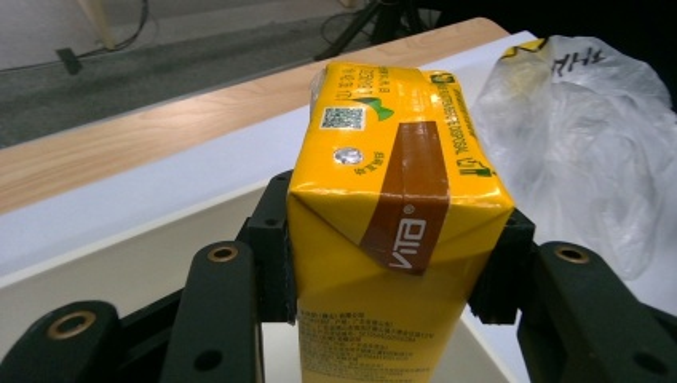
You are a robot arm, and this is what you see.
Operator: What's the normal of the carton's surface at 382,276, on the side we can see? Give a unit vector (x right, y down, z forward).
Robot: (-0.07, 0.57, -0.82)
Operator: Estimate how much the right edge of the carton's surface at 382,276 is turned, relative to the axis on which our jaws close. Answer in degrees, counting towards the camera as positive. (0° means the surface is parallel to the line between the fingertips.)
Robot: 4
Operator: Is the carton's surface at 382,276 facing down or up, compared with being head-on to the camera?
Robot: Down.
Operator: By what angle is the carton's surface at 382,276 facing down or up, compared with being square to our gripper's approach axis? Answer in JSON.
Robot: {"direction": "down", "degrees": 17}
